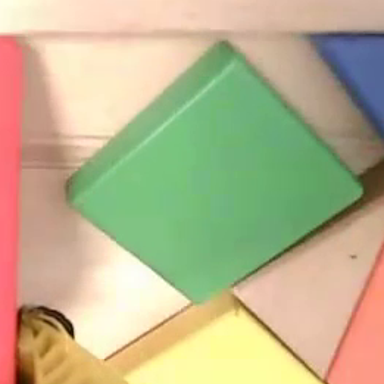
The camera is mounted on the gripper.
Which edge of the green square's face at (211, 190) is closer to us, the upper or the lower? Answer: Upper.
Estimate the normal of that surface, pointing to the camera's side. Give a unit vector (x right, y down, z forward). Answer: x=0.17, y=0.56, z=-0.81
